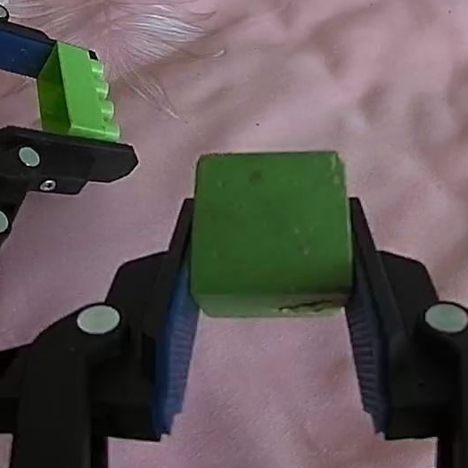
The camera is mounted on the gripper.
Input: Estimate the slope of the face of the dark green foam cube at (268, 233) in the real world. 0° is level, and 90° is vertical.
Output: 13°
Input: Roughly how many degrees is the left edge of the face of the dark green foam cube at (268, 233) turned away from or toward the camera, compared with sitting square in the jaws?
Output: Away from the camera by 1°
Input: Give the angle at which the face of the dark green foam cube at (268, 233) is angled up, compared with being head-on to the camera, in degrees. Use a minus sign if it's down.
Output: 18
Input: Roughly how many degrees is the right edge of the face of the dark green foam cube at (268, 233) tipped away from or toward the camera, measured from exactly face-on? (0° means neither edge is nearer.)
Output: Toward the camera by 1°
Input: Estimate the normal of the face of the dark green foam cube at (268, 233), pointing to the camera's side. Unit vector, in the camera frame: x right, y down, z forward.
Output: x=-0.07, y=-0.30, z=-0.95
